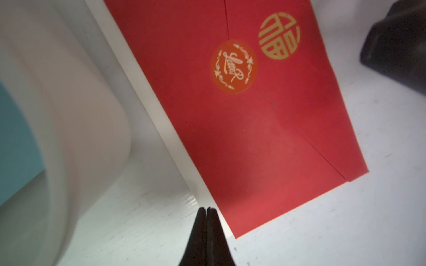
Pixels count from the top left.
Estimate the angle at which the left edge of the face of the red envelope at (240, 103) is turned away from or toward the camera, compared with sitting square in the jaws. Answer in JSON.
{"direction": "toward", "degrees": 1}
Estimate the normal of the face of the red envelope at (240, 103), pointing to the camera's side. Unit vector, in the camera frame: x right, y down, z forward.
x=0.03, y=0.20, z=-0.98
